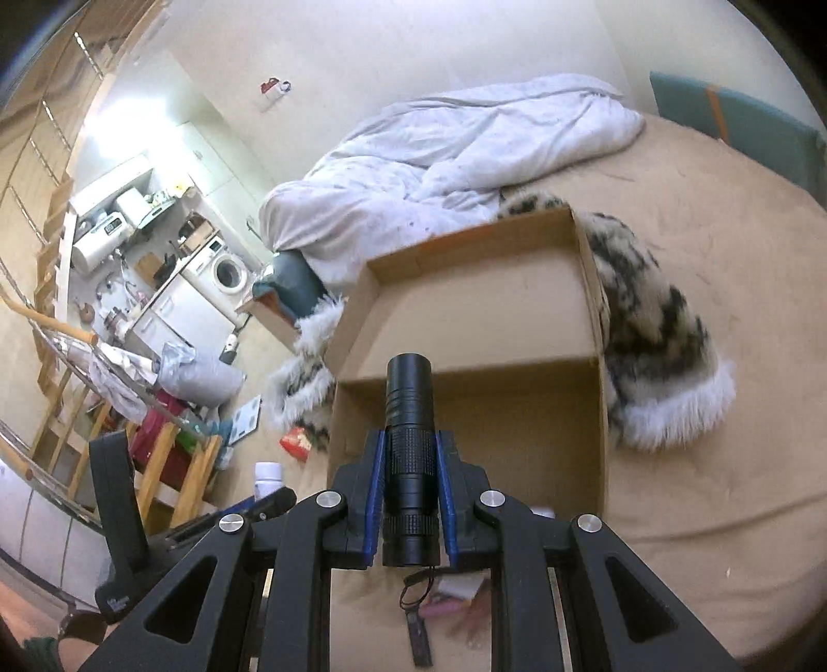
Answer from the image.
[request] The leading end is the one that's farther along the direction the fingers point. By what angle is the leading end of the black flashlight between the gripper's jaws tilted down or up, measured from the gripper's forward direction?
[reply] 43° up
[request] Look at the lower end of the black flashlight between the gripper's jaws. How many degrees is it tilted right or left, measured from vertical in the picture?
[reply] 1° left
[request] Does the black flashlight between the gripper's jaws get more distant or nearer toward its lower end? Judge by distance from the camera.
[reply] nearer
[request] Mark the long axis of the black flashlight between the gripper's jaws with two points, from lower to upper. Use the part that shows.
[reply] (x=409, y=566) and (x=412, y=353)
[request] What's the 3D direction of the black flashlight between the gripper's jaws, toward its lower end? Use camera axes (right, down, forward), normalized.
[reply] x=-0.01, y=0.80, z=-0.60
